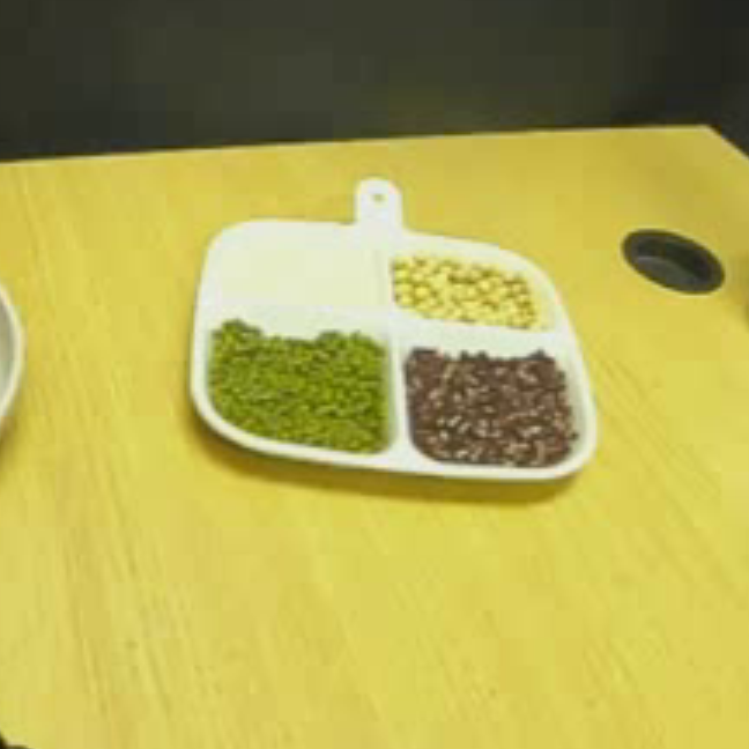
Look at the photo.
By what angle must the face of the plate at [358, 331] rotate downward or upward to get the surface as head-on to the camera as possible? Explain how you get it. Normal (right, down, forward): [0.19, -0.74, -0.65]
Result: Turn it downward by 51°
